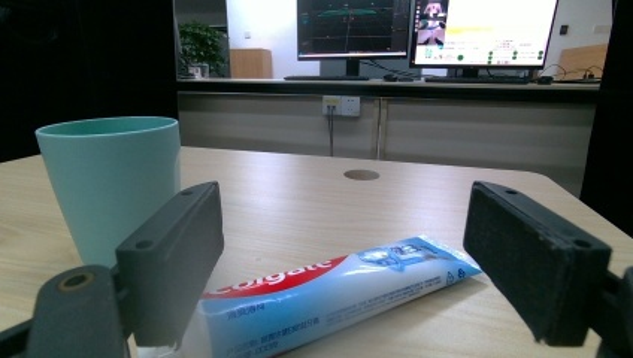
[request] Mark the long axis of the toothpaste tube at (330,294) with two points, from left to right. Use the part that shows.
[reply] (181,341) and (470,249)
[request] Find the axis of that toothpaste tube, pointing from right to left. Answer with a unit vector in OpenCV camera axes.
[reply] [-0.85, 0.07, -0.53]
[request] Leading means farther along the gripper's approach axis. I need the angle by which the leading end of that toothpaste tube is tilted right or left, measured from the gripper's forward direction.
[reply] right by 59 degrees
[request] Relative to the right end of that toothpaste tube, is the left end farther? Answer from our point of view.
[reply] no
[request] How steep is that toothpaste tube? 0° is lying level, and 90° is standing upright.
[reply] 5 degrees
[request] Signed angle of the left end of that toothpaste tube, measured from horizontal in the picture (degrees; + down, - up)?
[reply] 18
